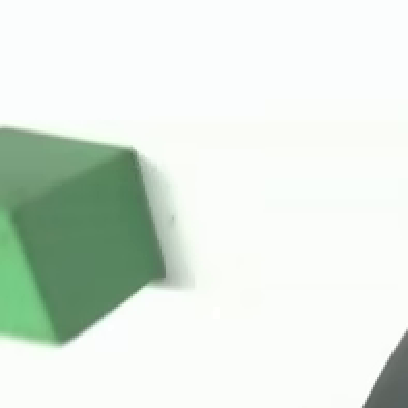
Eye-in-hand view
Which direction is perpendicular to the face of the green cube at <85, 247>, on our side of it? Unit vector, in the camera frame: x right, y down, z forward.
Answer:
(0.78, 0.13, -0.61)
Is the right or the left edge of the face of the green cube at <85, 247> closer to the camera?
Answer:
left
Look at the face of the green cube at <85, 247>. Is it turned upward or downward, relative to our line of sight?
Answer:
down
